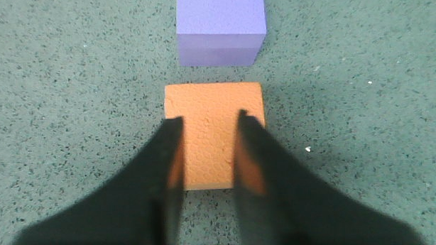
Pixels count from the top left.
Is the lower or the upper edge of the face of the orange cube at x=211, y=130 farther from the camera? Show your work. Normal (right, down, forward): x=0.06, y=-0.23, z=-0.97
Result: Upper
